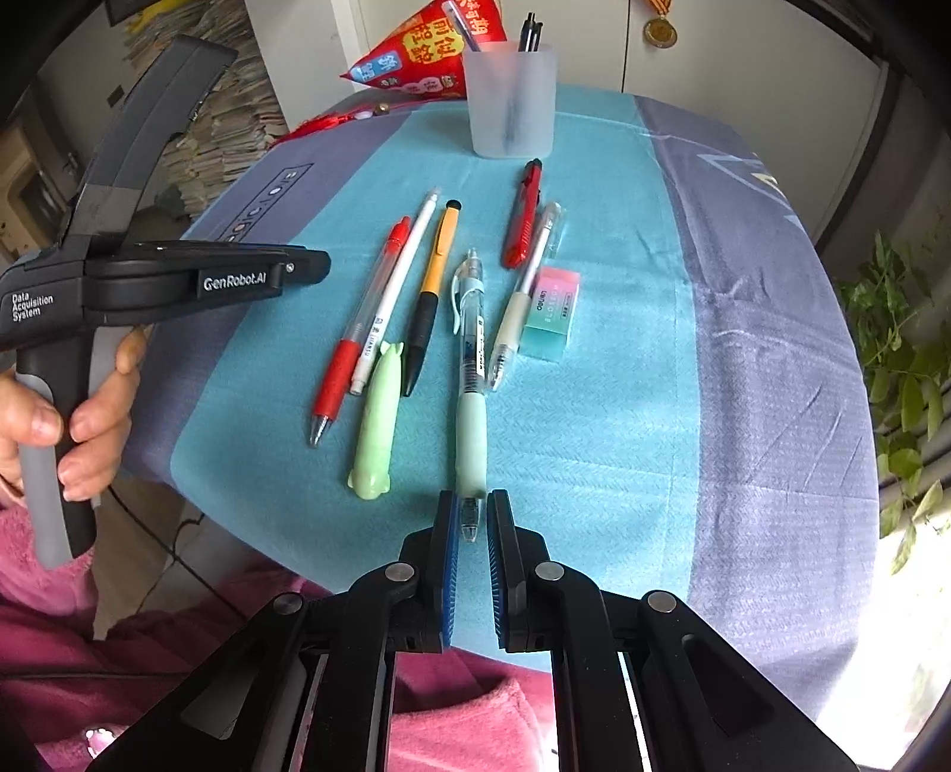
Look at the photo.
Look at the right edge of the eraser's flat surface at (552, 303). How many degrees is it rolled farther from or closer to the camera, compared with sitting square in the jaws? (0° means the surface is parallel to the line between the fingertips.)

Closer to the camera by 6°.

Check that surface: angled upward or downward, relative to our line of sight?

Upward.

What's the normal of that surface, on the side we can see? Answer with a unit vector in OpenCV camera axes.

[-0.09, -0.47, -0.88]

